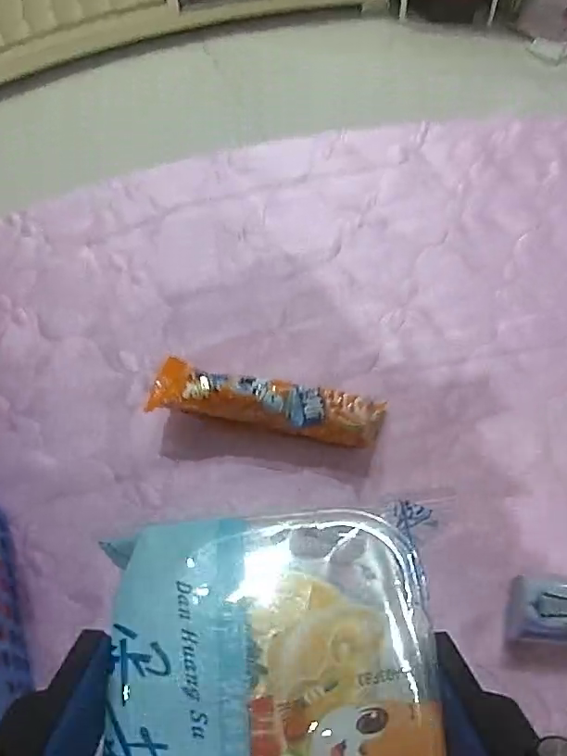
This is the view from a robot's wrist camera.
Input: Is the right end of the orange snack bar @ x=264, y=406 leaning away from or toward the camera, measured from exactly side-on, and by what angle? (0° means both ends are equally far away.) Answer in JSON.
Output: {"direction": "toward", "degrees": 4}
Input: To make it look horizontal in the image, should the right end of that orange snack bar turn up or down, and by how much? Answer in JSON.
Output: {"turn": "up", "degrees": 12}
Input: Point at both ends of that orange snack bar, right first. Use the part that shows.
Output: x=381, y=432 and x=147, y=382
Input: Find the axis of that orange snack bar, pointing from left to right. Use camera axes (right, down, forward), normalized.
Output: [0.98, 0.21, -0.05]
